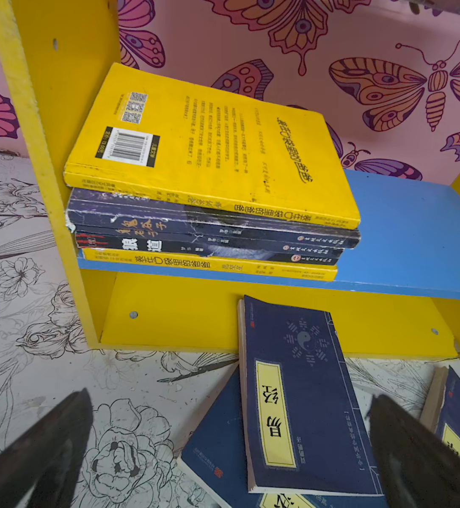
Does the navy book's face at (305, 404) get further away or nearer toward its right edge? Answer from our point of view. further away
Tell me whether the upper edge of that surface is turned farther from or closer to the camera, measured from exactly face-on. farther
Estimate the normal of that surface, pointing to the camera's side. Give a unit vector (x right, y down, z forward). (0.26, -0.69, -0.67)
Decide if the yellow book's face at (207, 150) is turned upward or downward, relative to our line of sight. up
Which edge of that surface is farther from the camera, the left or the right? right
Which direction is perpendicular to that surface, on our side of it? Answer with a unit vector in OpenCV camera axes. (0.22, -0.57, -0.79)
